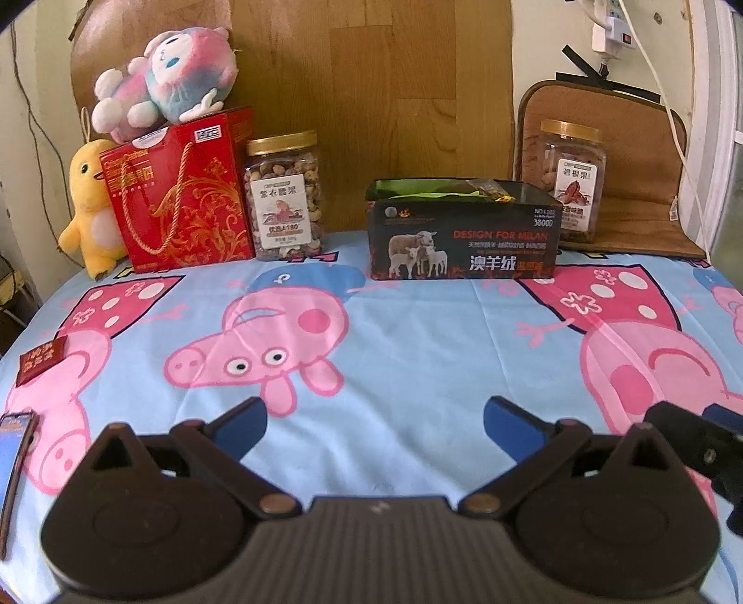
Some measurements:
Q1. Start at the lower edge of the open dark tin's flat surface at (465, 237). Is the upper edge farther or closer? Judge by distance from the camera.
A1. Closer.

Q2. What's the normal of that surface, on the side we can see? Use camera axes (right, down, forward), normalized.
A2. (-0.06, 0.51, -0.86)

